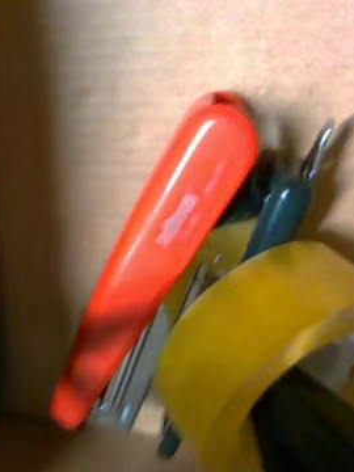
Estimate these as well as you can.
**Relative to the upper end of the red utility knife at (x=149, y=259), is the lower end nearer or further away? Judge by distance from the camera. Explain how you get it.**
Ends: lower (x=60, y=424); upper (x=238, y=95)
Axis, upper to lower (right, down, forward): (-0.44, 0.79, 0.43)
Result: further away

